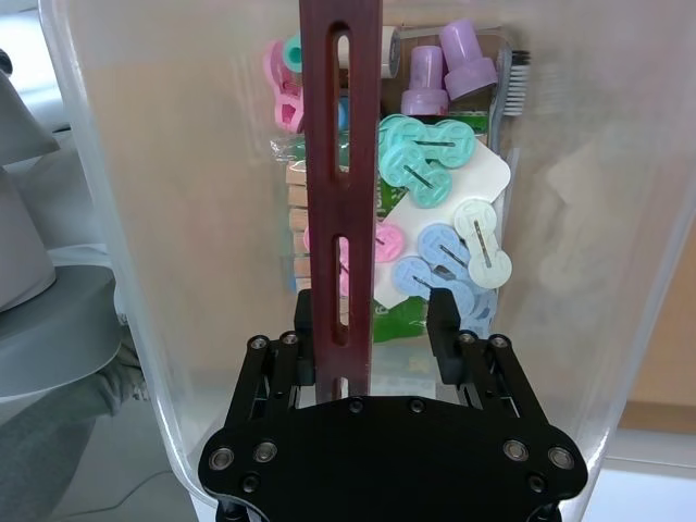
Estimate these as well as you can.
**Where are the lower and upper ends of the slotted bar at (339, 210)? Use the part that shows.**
(342, 401) and (336, 0)

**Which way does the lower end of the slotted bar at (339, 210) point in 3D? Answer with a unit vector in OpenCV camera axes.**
x=0.01, y=0.90, z=0.43

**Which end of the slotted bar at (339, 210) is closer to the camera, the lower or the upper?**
Upper.

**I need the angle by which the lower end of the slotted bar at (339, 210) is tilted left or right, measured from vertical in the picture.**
Right by 1 deg.

